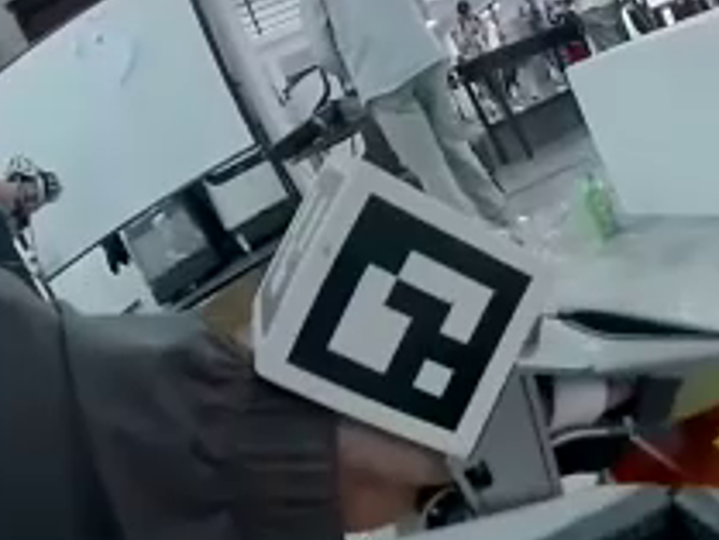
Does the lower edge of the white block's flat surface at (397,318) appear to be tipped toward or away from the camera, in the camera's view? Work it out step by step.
Normal (right, down, forward): x=-0.14, y=0.09, z=-0.99
Result: away
